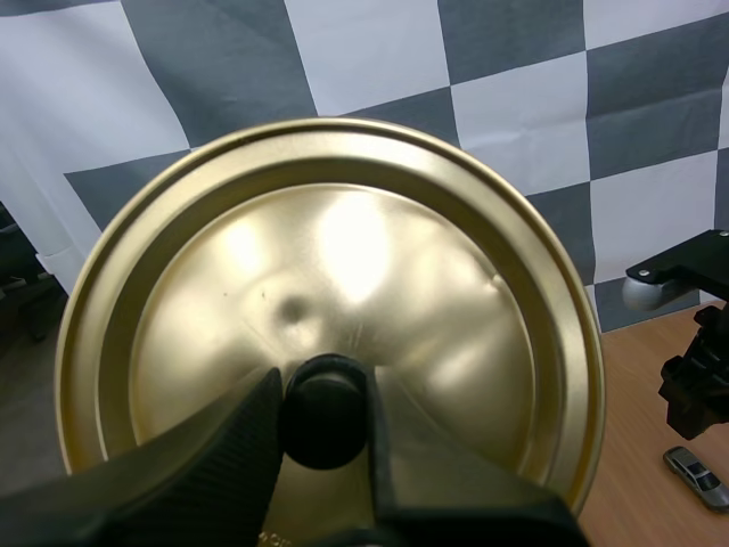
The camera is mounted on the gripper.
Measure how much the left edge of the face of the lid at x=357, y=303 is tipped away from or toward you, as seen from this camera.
4 degrees away from me
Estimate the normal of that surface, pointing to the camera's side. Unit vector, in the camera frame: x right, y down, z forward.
(-0.05, -0.03, -1.00)
